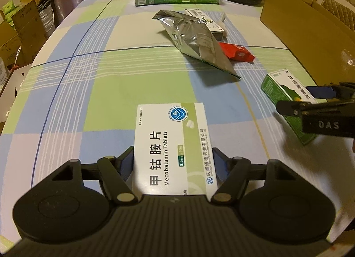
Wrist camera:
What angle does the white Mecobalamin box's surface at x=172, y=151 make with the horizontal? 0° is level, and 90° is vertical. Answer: 2 degrees.
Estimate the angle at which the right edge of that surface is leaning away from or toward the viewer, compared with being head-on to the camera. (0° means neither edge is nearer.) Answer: 0 degrees.
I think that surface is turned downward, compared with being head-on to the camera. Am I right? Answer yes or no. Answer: No.
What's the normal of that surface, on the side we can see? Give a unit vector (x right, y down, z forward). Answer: x=0.02, y=-0.50, z=-0.87
